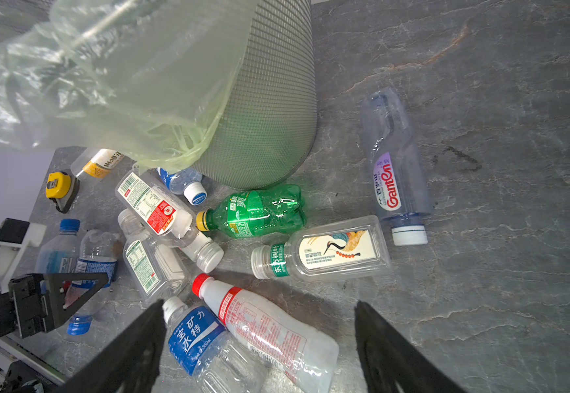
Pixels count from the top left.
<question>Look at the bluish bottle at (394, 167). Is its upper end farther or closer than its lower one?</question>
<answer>Farther</answer>
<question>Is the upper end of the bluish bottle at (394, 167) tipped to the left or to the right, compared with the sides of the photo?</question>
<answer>Left</answer>
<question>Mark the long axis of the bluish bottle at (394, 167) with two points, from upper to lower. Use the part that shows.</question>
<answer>(377, 91) and (412, 244)</answer>
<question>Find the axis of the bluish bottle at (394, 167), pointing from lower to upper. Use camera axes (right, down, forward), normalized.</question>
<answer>(-0.08, -0.96, 0.27)</answer>
